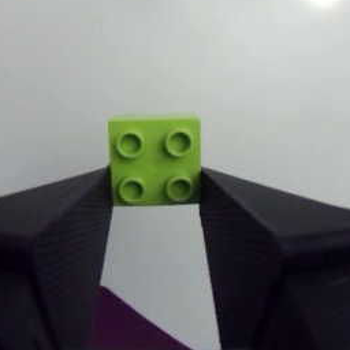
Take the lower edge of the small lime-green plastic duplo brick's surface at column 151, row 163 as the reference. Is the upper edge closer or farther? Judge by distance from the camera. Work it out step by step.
Normal (right, down, forward): x=0.07, y=0.25, z=-0.96
Result: Closer
